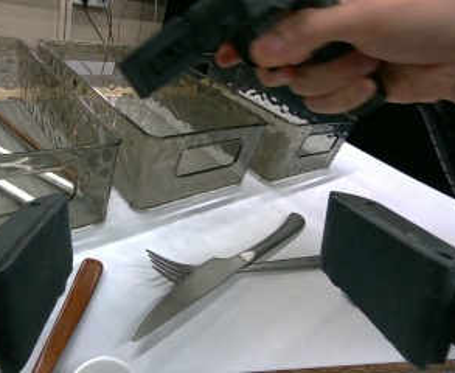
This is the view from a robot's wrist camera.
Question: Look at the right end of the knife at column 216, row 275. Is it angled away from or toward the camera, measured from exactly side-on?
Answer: away

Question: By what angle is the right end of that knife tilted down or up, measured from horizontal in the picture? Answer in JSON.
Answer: {"direction": "up", "degrees": 33}

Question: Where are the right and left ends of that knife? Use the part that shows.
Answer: column 304, row 219 and column 127, row 332

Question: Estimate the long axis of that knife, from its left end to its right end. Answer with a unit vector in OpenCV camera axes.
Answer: (0.59, -0.22, 0.78)

